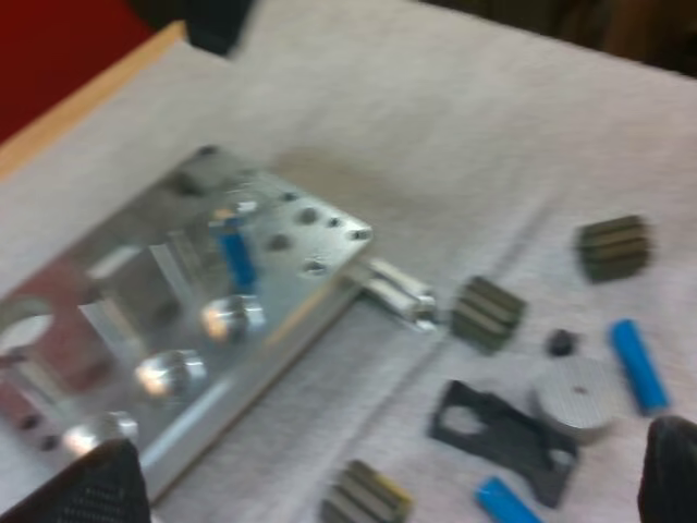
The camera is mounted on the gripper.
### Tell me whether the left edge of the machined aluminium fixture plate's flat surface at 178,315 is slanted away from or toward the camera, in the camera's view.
Away

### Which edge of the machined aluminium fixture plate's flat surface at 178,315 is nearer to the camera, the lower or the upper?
The lower edge

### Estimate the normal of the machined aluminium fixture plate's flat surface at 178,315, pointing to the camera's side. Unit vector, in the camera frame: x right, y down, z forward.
(-0.14, -0.60, -0.79)

